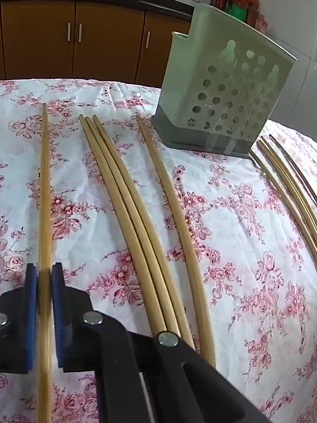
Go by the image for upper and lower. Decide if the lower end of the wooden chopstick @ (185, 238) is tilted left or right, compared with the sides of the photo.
Right
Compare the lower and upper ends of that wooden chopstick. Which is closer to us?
Lower
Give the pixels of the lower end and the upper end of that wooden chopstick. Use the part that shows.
(208, 368) and (136, 115)
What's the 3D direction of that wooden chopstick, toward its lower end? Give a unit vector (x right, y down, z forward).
x=0.23, y=0.78, z=-0.58
